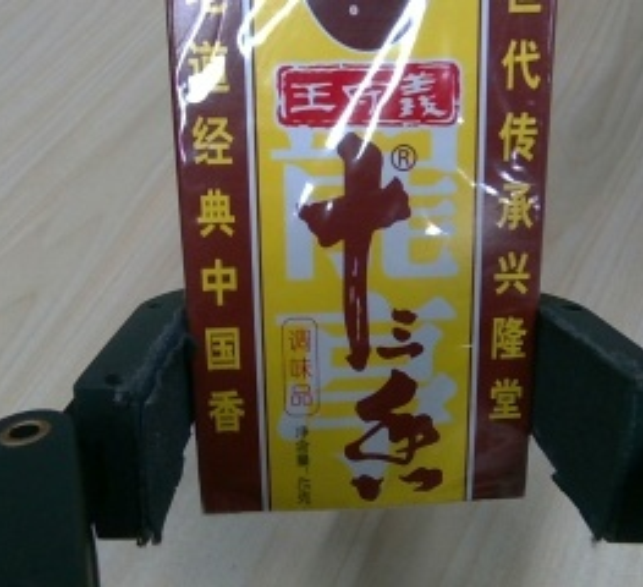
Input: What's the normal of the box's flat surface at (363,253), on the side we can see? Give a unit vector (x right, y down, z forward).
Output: [0.07, 0.15, -0.99]
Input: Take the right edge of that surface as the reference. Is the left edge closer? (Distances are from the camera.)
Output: Yes
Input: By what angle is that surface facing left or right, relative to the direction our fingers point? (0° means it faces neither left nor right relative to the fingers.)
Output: Right by 3°
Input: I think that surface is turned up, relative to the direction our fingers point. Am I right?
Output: Yes
